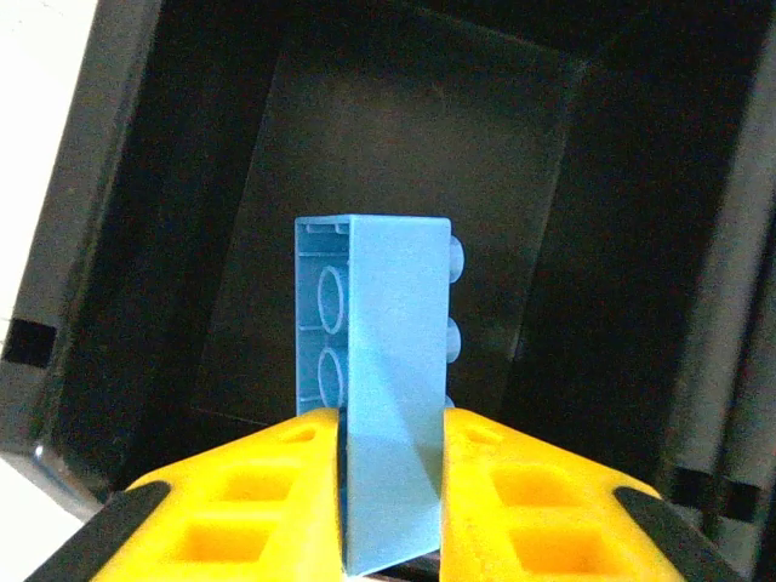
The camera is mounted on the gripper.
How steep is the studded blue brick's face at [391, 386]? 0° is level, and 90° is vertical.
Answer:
12°
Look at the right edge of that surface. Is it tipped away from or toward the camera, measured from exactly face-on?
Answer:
away
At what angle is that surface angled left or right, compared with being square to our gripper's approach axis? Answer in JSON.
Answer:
{"direction": "right", "degrees": 17}
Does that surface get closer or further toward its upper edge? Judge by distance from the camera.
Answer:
closer
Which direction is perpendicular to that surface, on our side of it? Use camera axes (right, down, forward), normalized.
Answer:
[0.25, 0.09, -0.96]
